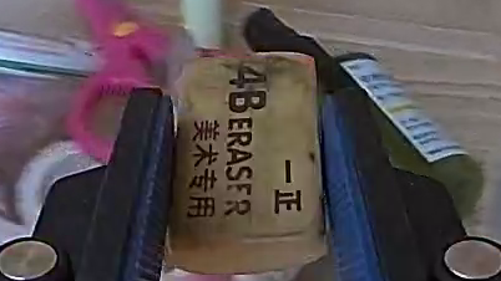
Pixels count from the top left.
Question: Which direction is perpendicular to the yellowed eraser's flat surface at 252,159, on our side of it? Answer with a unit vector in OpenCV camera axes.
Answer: [0.11, -0.41, -0.91]

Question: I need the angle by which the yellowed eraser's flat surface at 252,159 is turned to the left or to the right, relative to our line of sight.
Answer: 7 degrees to the right.

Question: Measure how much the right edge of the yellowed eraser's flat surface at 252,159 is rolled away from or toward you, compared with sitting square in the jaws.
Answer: 6 degrees away from me.

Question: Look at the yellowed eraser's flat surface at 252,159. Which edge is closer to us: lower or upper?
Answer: The lower edge.

